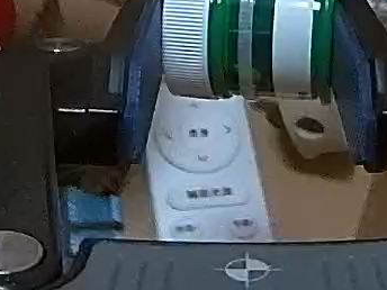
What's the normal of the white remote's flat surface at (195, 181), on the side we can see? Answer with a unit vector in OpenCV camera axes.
x=-0.01, y=-0.36, z=-0.93

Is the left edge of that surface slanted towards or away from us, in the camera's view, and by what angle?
Away by 1 degree.

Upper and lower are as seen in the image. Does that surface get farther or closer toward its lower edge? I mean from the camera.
Closer.

